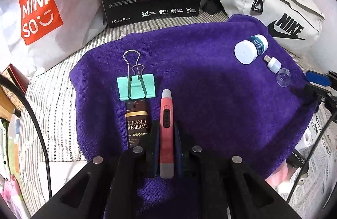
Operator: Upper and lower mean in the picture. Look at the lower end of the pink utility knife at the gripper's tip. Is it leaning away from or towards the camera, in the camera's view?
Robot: Towards.
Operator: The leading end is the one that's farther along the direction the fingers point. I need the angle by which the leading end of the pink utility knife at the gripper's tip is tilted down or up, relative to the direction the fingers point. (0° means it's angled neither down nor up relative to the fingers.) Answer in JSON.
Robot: {"direction": "up", "degrees": 42}
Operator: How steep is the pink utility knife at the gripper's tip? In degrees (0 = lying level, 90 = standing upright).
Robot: 2°.
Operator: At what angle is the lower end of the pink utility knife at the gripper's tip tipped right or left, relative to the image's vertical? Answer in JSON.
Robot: {"direction": "right", "degrees": 1}
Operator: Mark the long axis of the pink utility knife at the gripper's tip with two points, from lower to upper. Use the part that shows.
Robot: (x=167, y=178) and (x=165, y=89)
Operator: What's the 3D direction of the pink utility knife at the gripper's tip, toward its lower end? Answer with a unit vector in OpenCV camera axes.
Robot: x=0.02, y=0.90, z=-0.43
